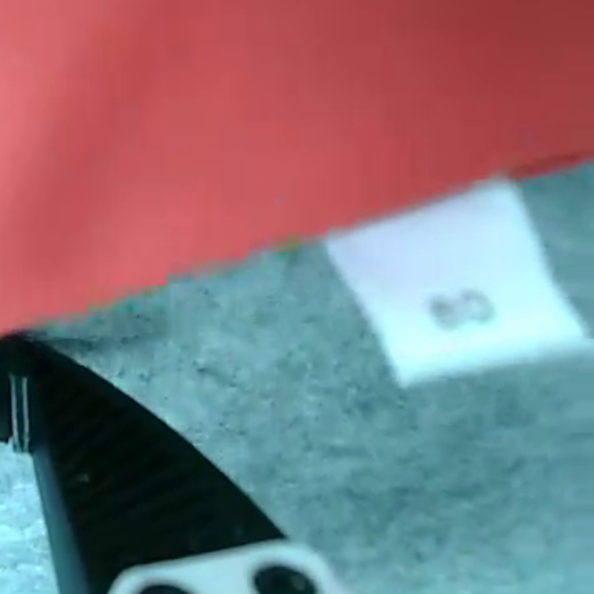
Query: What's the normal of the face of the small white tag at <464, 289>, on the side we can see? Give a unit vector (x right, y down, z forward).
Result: [0.26, 0.61, -0.75]
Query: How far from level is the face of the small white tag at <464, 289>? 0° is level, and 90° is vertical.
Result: 0°.
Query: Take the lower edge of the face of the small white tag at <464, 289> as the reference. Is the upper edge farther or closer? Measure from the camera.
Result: Closer.
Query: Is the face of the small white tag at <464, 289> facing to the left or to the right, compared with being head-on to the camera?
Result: Right.
